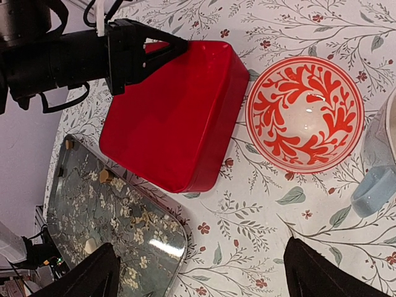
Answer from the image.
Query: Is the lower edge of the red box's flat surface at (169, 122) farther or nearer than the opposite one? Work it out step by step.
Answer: Normal (right, down, forward): (-0.49, -0.16, -0.86)
Result: Nearer
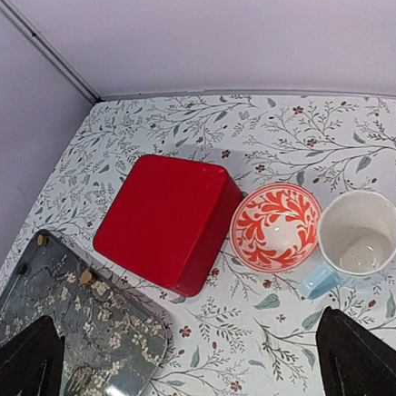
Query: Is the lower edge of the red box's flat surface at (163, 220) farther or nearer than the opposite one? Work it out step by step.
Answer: Normal (right, down, forward): (-0.44, -0.47, -0.77)
Result: Nearer
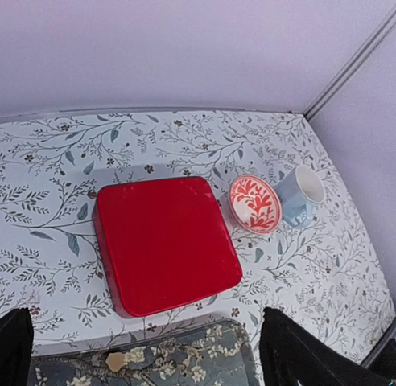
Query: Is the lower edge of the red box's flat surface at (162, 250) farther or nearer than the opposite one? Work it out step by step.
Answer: Normal (right, down, forward): (0.42, -0.46, -0.78)
Result: Nearer
